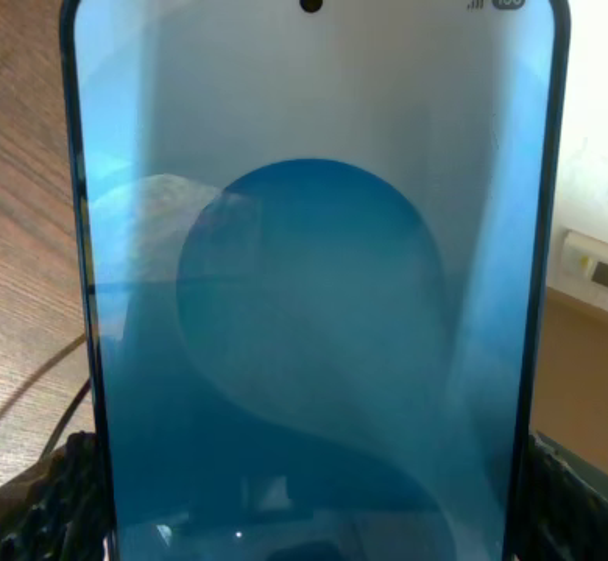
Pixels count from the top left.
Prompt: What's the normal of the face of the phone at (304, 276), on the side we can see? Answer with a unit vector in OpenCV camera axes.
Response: x=0.04, y=0.23, z=-0.97

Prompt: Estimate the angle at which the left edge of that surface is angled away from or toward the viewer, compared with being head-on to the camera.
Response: 2° toward

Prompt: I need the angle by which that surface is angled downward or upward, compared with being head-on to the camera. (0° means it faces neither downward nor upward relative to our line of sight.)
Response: 13° down

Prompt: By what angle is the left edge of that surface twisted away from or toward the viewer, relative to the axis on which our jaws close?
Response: 4° toward

